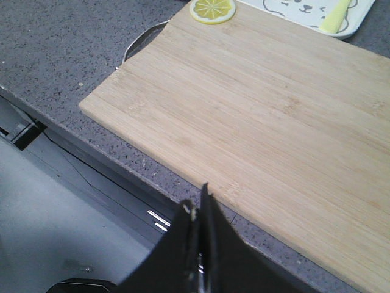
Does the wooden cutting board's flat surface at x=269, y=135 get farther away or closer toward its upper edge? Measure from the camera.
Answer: farther away
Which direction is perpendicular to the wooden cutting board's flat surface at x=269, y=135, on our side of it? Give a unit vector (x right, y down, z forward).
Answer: (-0.04, -0.49, -0.87)
